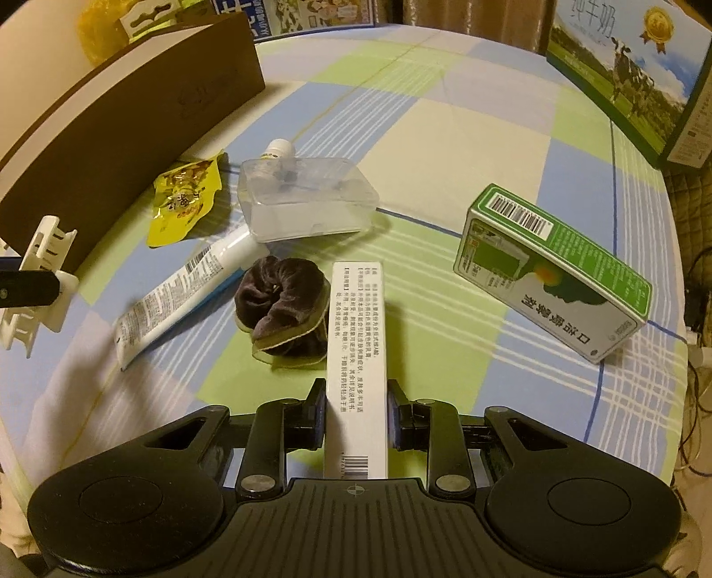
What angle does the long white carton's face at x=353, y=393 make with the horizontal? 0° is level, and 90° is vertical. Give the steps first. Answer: Normal (right, down, forward): [-0.02, -0.50, -0.86]
Up: [-0.09, -0.48, -0.87]
Result: 5 deg.
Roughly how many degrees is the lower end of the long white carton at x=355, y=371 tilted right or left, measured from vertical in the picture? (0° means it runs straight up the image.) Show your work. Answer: Ends: lower x=354, y=479; upper x=356, y=261
Result: Left by 1 deg.
